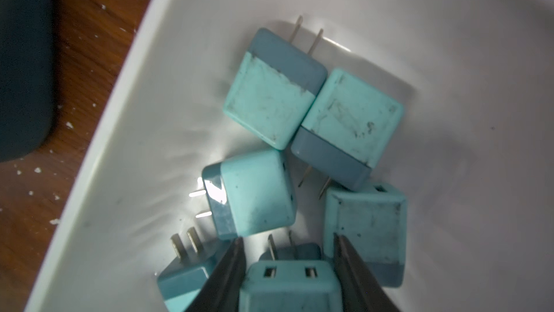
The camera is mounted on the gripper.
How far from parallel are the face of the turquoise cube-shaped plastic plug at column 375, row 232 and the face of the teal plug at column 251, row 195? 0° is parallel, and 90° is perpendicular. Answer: 4°
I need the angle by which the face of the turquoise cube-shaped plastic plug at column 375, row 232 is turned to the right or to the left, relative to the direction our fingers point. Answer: 4° to the left
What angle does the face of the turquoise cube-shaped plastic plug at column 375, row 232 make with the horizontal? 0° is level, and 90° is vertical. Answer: 7°
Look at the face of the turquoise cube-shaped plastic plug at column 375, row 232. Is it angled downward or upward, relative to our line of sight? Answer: Downward
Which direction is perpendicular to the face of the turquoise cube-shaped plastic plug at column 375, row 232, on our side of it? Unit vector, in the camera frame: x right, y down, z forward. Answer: (-0.08, 0.08, -0.99)
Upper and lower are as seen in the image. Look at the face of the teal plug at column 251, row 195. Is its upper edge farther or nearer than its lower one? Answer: Nearer
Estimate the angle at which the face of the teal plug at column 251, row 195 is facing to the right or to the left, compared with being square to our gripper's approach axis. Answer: 7° to the left
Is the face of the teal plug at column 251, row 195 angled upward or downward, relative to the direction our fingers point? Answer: Upward
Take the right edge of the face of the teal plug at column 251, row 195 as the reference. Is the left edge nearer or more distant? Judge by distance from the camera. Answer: More distant
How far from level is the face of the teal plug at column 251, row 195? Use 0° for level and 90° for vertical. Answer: 4°
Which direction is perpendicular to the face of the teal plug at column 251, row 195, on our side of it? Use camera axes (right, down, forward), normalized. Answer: (-0.14, 0.12, -0.98)
